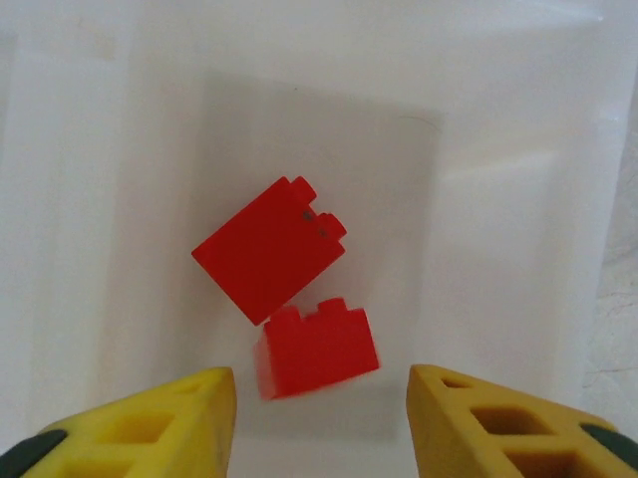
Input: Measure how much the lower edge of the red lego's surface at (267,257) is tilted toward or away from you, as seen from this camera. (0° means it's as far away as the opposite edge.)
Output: 6° away
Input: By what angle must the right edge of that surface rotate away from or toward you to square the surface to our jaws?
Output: Turn it 9° toward me
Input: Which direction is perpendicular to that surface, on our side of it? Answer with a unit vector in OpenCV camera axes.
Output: [0.16, 0.06, -0.99]
